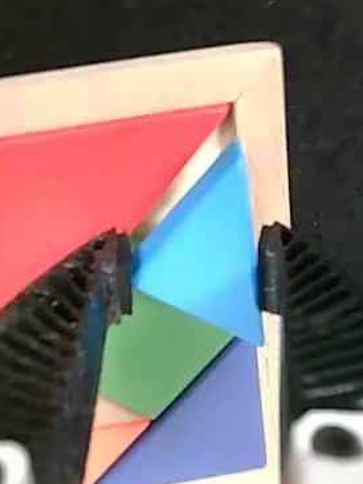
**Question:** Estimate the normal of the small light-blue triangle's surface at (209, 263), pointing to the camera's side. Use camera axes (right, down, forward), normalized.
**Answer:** [0.04, 0.37, -0.93]

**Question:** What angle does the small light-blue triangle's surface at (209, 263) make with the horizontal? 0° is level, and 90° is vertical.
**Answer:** 9°

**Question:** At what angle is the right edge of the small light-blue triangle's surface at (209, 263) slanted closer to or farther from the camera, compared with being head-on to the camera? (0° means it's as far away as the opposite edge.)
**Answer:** 5° farther

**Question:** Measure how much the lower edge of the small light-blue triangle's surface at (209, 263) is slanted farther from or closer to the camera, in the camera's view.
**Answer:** 23° farther

